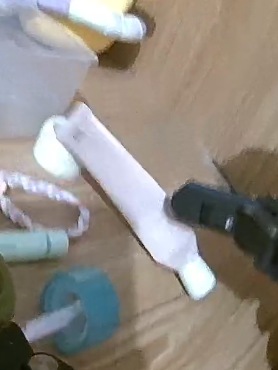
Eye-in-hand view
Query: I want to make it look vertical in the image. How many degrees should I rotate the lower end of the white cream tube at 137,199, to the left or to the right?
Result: Turn it left by 38°
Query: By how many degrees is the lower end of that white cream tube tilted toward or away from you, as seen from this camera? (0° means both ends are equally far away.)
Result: Toward by 1°
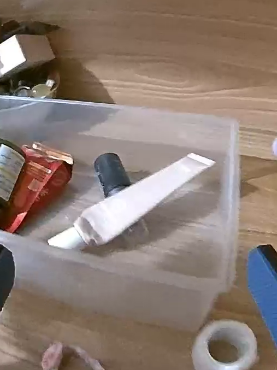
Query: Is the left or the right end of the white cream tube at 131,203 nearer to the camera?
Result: Left
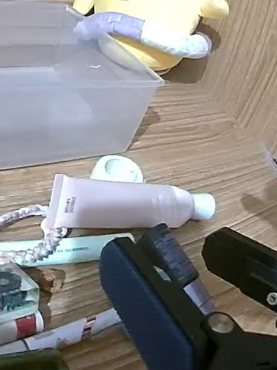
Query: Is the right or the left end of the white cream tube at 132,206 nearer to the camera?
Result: Left
